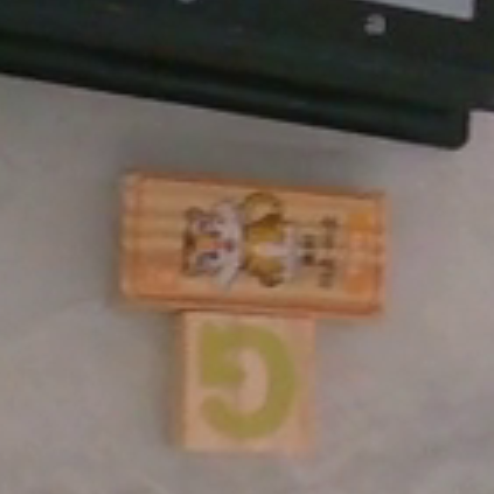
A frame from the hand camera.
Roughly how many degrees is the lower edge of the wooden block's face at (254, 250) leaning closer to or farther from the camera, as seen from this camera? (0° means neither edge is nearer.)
7 deg closer to the camera
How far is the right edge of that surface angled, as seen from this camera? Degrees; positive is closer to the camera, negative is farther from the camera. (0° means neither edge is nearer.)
-16
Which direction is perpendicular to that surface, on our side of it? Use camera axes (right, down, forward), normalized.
x=0.27, y=-0.11, z=-0.95
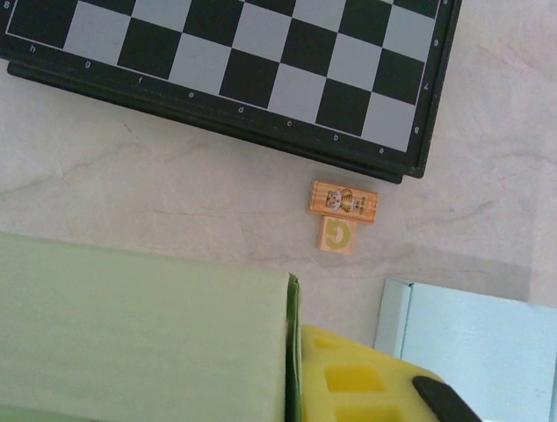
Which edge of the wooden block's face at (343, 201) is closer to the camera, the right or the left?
The left edge
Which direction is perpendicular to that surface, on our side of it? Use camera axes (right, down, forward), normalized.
x=0.12, y=-0.06, z=-0.99
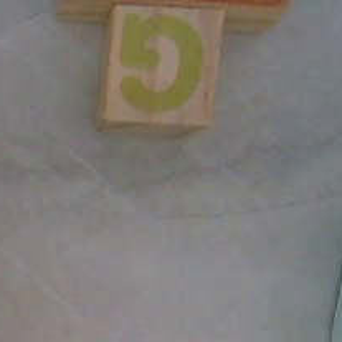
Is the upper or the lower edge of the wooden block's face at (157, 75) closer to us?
The lower edge
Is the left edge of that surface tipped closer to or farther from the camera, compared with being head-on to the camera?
Closer to the camera
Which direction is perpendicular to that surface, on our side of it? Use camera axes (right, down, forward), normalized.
x=0.23, y=-0.18, z=-0.96
